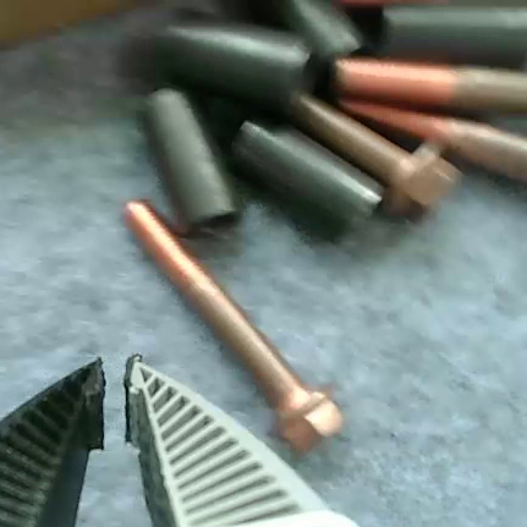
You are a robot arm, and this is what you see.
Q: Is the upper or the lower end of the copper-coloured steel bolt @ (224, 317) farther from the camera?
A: the upper end
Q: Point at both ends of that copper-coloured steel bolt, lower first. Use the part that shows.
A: (328, 439) and (127, 204)
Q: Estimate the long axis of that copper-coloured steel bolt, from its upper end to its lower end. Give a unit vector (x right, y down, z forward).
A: (0.66, 0.73, -0.19)
